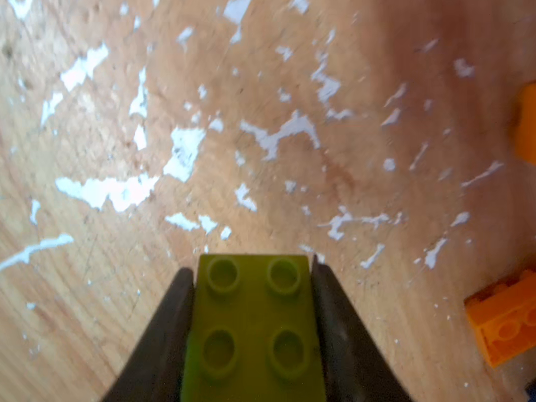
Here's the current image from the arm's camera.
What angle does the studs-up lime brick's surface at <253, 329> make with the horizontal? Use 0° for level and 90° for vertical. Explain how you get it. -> Normal (right, down, forward): (0.01, -0.51, -0.86)
Up: (0.17, 0.55, -0.82)
Result: 65 deg
